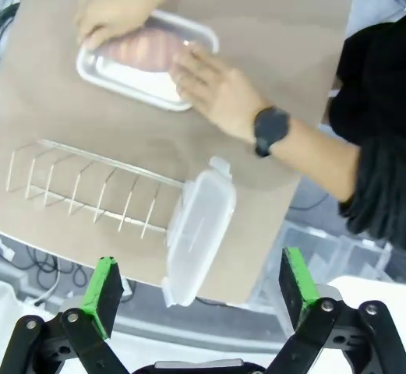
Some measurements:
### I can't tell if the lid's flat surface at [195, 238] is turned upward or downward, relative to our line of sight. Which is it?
upward

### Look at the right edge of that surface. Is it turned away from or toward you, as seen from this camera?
toward me

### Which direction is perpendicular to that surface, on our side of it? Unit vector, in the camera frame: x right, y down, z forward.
x=-0.90, y=-0.29, z=-0.33

